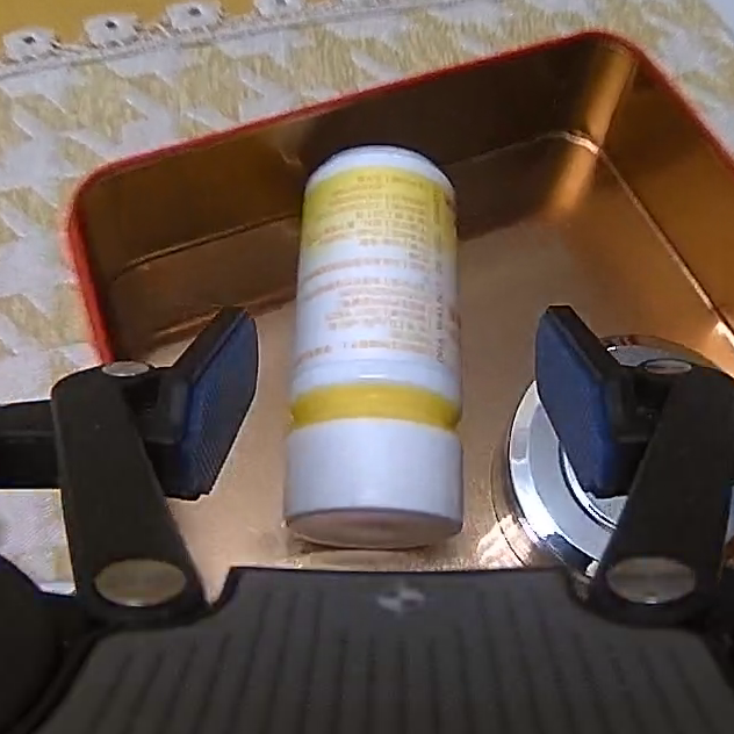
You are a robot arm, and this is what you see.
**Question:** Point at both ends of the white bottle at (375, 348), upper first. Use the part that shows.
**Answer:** (374, 146) and (376, 548)

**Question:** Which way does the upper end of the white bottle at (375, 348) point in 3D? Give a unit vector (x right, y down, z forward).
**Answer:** x=0.00, y=-0.92, z=0.40

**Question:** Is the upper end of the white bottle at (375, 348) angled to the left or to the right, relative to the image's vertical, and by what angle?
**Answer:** 0°

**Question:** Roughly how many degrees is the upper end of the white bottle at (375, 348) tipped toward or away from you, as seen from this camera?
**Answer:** Away by 26°

